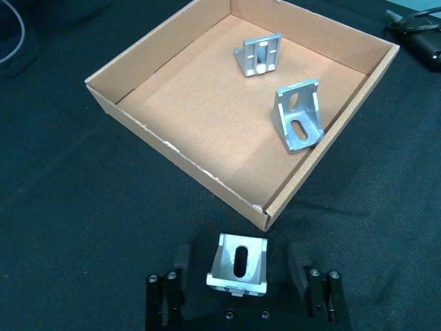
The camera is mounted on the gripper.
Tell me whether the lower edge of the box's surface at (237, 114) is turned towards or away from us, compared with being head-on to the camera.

towards us

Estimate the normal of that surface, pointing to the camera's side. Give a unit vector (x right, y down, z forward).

(-0.06, -0.47, -0.88)

